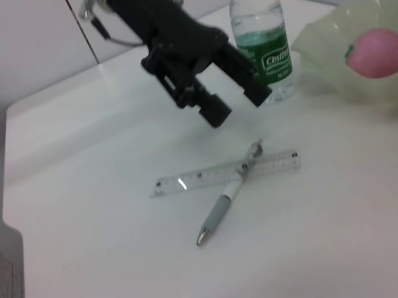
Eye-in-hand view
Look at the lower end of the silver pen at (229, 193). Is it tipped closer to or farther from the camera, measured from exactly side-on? closer to the camera
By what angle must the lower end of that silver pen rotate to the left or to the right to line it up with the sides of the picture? turn it to the right by 31 degrees
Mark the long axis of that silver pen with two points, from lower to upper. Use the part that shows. (198, 245) and (260, 142)
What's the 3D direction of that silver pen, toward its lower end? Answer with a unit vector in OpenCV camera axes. [-0.45, 0.59, -0.67]
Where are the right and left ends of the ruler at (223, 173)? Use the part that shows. (299, 157) and (149, 190)
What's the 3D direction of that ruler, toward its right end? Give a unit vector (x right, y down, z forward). [0.95, -0.23, -0.20]
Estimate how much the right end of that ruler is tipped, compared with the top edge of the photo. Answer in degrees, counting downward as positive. -12
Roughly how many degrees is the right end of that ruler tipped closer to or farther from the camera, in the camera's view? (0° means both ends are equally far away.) closer to the camera by 9 degrees
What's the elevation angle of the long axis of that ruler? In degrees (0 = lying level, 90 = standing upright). 0 degrees
